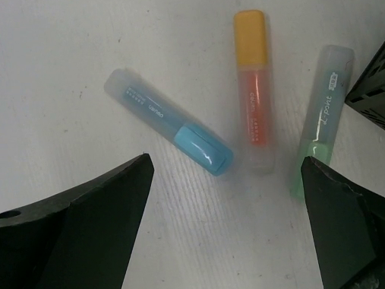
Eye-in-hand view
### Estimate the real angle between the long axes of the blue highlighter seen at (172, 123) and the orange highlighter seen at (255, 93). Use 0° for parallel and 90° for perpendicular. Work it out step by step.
Ends: right (229, 167); left (110, 75)
Axis, left to right (right, down, forward): x=0.76, y=0.60, z=-0.25
Other ends: upper (248, 10); lower (261, 172)
Other axis, lower to upper: x=-0.09, y=-0.99, z=-0.09
Result: 50°

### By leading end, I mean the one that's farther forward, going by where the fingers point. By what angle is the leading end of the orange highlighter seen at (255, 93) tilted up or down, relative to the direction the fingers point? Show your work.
Ends: upper (248, 10); lower (261, 172)
Axis, lower to upper (right, down, forward): x=-0.09, y=-0.99, z=-0.09
Fingers: x=0.10, y=-0.80, z=0.59
Result: up by 42°

